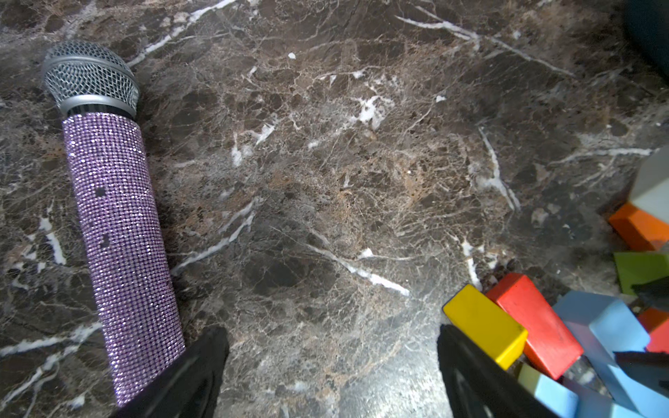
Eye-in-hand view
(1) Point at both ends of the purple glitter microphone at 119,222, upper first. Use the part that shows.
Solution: 84,41 and 152,388
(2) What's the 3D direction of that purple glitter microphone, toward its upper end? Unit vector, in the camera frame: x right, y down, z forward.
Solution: [-0.31, -0.95, 0.09]
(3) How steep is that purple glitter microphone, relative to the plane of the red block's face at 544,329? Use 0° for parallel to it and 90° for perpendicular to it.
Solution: 2°
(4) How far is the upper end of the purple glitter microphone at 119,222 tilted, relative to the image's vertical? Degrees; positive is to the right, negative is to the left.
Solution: -11
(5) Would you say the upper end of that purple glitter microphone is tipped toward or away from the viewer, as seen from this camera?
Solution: away
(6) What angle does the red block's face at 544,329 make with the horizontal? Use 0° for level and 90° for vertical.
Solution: 1°
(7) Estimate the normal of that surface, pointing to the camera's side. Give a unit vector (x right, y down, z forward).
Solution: [0.07, -0.15, -0.99]
